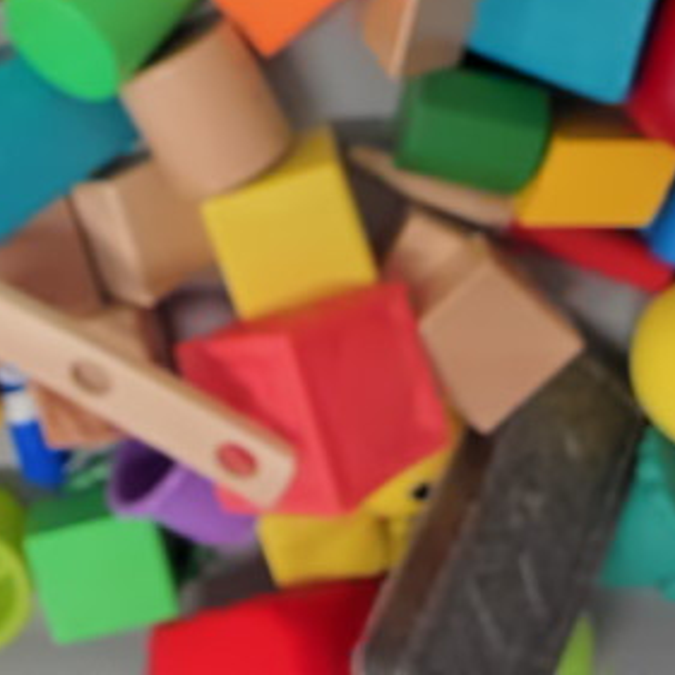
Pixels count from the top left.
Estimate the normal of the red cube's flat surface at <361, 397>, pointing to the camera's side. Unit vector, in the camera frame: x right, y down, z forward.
x=0.70, y=-0.07, z=-0.71

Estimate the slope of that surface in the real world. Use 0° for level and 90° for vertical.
53°.

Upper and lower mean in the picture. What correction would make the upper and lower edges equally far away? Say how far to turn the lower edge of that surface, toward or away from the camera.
Turn it away from the camera by 3°.

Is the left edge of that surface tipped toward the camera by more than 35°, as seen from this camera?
Yes.

